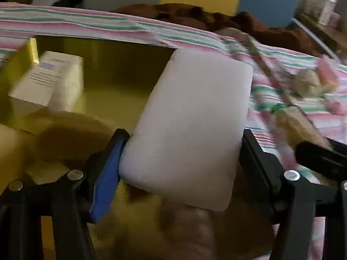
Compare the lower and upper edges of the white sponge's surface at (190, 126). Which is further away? upper
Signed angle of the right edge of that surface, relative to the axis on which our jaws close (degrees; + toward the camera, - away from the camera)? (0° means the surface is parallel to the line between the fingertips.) 3
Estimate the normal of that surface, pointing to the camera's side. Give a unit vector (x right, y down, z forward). x=-0.07, y=-0.46, z=-0.88
